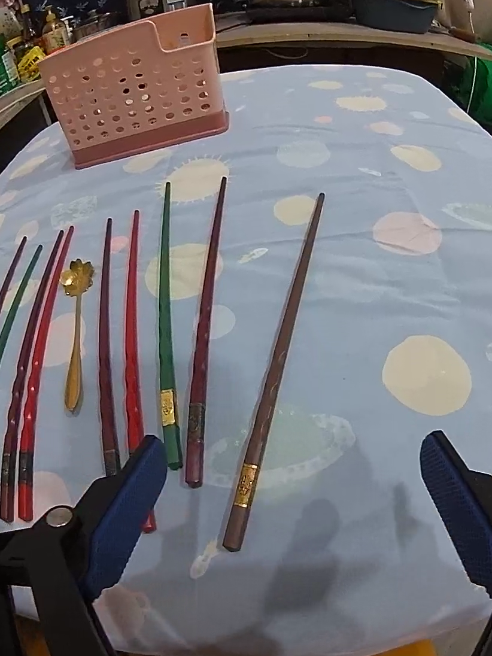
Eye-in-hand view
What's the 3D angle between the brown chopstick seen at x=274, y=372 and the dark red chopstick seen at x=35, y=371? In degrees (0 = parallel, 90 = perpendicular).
24 degrees
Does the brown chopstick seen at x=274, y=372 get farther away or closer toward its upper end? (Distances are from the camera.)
farther away
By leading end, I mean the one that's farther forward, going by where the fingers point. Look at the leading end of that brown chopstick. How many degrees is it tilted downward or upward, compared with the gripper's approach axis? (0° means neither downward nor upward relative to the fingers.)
41 degrees up
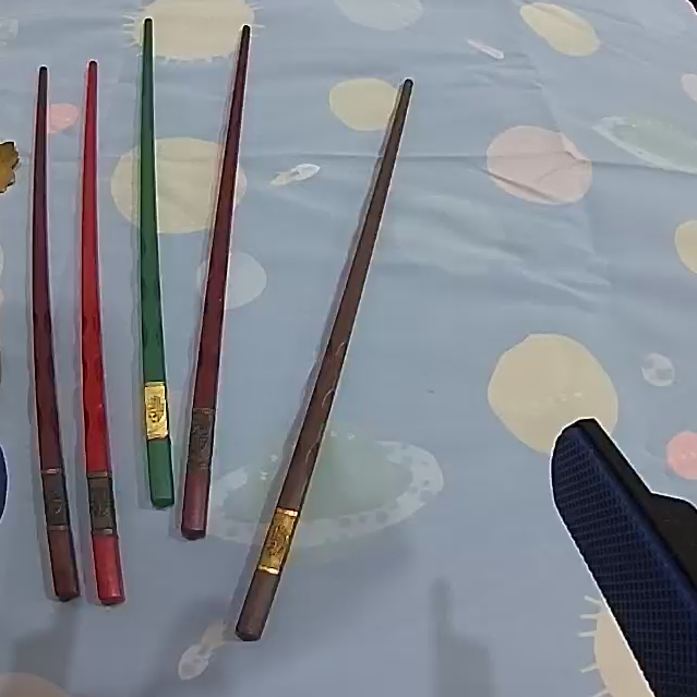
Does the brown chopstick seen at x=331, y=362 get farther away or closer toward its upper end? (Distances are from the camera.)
farther away
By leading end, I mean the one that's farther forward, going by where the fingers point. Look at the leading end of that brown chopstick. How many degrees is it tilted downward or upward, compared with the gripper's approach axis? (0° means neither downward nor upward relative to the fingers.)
37 degrees up
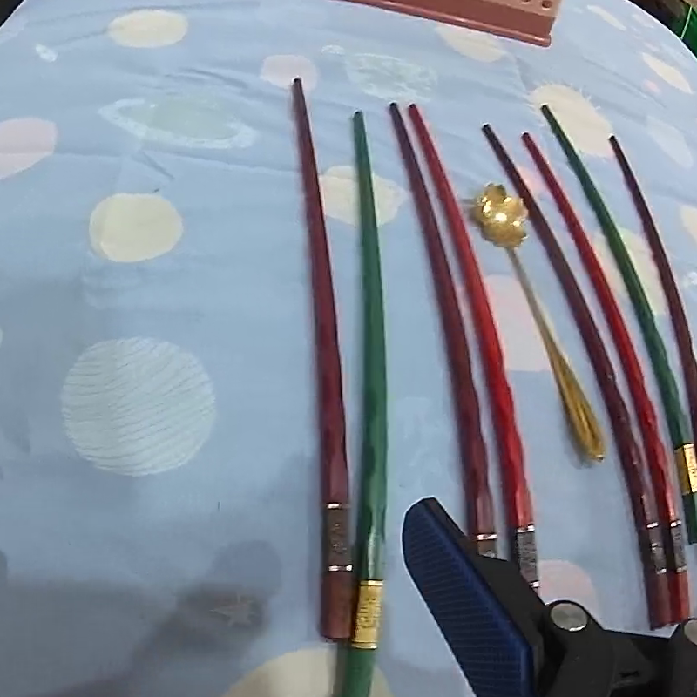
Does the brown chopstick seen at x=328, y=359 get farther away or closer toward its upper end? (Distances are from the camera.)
farther away
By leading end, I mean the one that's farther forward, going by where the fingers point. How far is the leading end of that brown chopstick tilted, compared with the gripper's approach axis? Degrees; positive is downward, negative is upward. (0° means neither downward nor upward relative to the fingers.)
-48
